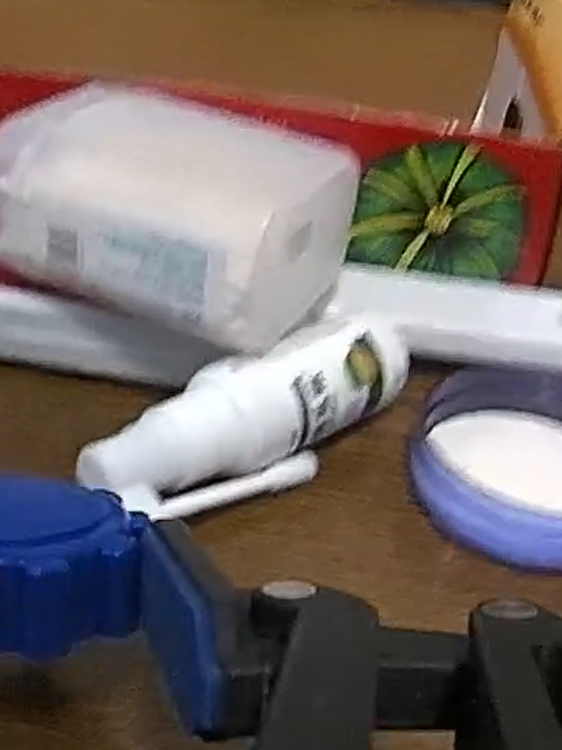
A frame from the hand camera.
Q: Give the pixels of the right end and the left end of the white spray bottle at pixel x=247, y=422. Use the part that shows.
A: x=404, y=338 and x=87, y=503
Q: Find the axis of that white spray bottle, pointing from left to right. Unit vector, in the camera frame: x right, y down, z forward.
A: x=0.75, y=-0.38, z=0.54
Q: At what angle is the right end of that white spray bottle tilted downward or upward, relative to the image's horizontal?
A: 28° upward
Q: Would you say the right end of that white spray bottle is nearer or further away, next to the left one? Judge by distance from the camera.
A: further away
